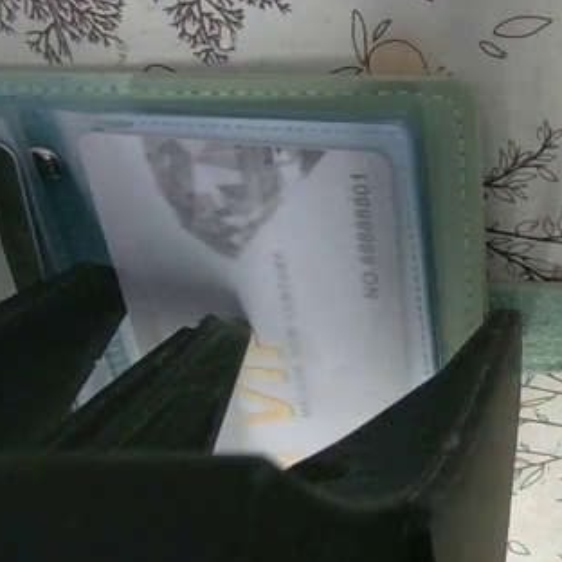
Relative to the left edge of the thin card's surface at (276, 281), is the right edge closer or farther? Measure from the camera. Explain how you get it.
Normal (right, down, forward): x=-0.34, y=0.52, z=-0.79
Result: closer
